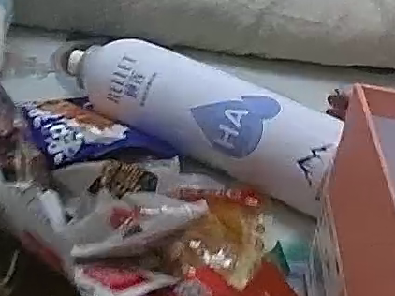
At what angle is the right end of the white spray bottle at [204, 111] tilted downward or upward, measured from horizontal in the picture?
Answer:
25° down.
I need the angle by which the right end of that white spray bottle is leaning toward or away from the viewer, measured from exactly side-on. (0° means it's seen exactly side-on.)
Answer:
22° toward.
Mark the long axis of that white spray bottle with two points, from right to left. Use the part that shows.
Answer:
[338, 176] and [68, 52]
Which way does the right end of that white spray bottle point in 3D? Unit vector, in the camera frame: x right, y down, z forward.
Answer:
x=0.84, y=0.41, z=-0.35
